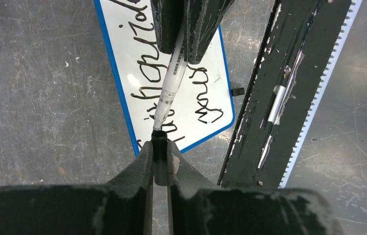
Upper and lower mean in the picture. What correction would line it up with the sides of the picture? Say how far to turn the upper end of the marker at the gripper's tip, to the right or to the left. turn it to the left by 16°
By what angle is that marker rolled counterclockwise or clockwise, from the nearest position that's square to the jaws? clockwise by 15°
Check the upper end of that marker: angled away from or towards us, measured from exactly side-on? towards us
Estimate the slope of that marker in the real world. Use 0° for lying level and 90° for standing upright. 19°
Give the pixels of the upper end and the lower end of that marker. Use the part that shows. x=186, y=29 and x=157, y=130
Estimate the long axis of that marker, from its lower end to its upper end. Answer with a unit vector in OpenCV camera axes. x=0.29, y=-0.82, z=-0.49
